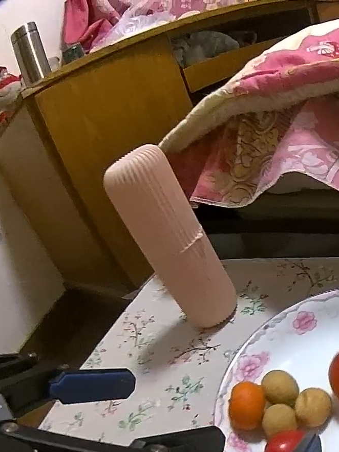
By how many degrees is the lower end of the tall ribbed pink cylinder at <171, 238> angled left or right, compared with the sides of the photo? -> 30 degrees right.
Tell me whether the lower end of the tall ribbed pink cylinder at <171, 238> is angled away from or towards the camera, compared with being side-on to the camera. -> Away.
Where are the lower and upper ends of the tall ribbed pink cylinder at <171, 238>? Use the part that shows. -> <221, 321> and <126, 154>
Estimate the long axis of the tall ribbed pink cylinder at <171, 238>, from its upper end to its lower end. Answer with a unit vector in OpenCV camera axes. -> (0.48, 0.81, 0.34)
